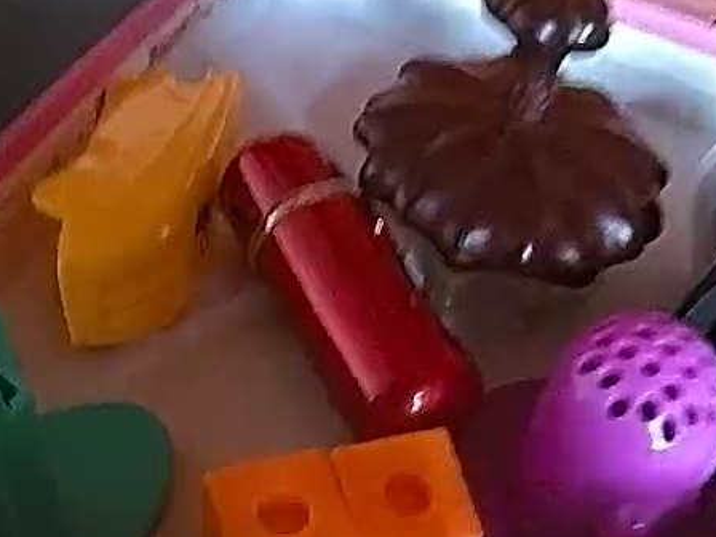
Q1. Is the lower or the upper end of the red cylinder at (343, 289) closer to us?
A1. the lower end

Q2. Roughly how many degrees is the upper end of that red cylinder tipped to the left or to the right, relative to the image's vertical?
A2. 34 deg to the left

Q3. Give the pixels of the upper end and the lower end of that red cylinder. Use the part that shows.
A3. (245, 144) and (439, 435)

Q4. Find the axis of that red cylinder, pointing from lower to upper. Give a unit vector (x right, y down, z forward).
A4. [-0.48, -0.71, 0.52]

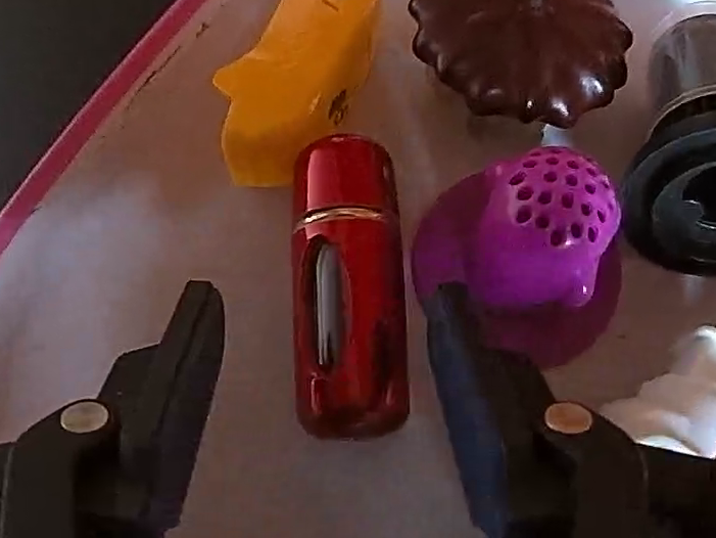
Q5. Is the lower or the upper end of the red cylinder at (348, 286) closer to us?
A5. the lower end

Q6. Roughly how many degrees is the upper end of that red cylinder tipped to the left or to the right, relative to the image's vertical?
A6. 2 deg to the left

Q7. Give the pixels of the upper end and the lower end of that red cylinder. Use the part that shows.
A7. (342, 133) and (354, 438)

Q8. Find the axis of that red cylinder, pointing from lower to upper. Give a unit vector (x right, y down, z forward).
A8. [-0.05, -0.96, 0.28]

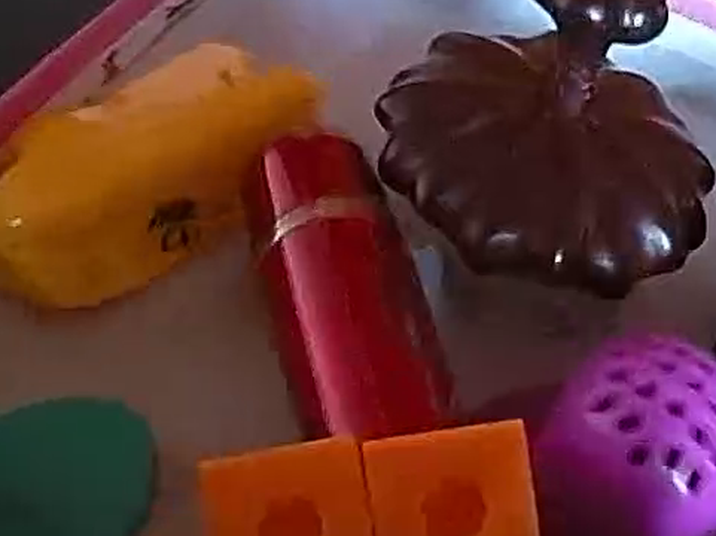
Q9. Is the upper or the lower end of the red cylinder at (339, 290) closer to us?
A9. the lower end

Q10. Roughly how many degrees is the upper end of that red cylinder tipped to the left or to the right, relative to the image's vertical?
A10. 17 deg to the left

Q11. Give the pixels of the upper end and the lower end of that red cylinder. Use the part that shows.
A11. (290, 135) and (387, 445)

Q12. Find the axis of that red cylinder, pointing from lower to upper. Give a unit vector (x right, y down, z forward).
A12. [-0.26, -0.79, 0.55]

